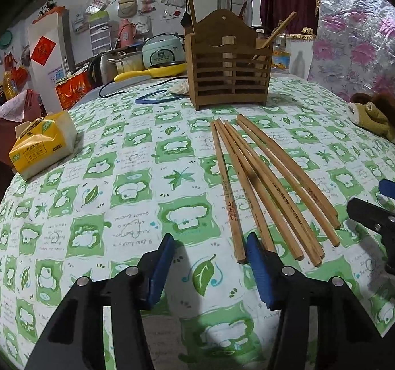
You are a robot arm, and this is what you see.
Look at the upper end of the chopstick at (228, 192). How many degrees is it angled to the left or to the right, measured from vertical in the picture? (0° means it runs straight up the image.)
12 degrees left
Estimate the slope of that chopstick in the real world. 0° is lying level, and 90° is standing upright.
0 degrees
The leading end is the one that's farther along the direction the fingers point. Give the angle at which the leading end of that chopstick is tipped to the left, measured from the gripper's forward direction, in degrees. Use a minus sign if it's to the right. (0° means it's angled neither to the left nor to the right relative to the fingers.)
7
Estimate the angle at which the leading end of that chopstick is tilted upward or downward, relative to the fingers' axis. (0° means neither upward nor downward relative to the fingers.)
35 degrees up
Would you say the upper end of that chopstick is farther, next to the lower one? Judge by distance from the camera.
yes
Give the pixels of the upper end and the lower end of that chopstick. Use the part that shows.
(211, 122) and (242, 263)
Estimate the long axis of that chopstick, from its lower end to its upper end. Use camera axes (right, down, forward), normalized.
x=-0.05, y=-0.73, z=0.68
